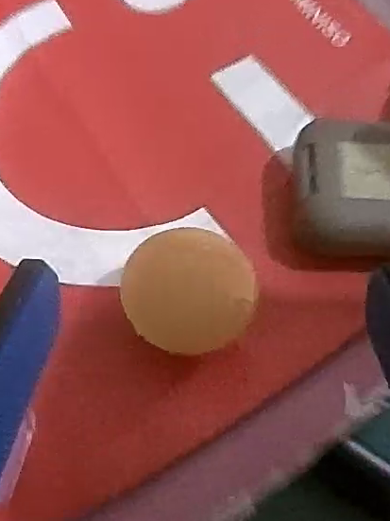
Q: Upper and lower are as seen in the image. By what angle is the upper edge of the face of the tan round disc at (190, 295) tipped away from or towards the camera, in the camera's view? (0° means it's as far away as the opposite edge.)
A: away by 18 degrees
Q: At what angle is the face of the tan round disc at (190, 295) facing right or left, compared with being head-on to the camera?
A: right by 6 degrees
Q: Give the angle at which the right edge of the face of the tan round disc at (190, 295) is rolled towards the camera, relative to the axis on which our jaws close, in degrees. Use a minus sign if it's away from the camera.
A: -6
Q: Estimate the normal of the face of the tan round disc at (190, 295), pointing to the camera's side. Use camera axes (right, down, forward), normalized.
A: (0.10, -0.36, -0.93)
